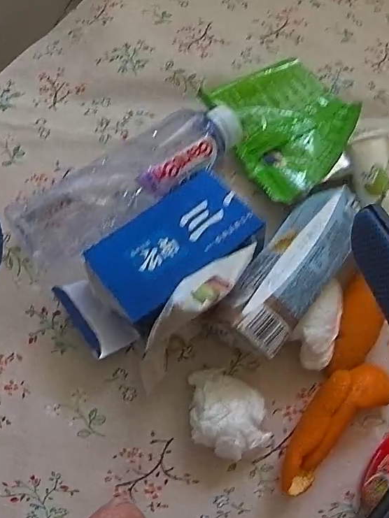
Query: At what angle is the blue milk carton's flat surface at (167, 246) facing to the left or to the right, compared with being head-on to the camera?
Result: Right by 1°.
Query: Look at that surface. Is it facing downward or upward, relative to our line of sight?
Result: Up.
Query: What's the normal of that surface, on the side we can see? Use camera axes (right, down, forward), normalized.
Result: (0.08, -0.30, -0.95)
